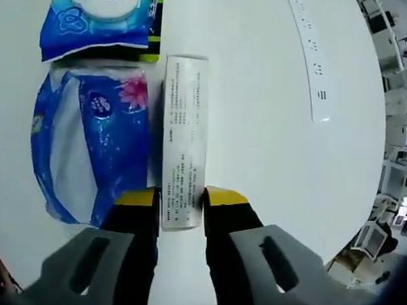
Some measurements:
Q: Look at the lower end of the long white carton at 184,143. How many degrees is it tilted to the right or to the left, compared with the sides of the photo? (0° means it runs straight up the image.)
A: To the left by 2°.
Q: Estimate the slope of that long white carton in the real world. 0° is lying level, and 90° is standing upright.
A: 2°.
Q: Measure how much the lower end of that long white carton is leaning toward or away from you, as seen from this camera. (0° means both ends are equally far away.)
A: Away from me by 10°.
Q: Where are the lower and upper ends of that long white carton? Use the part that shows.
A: 180,229 and 187,56
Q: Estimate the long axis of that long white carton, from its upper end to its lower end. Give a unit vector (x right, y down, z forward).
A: (-0.04, 0.98, 0.18)
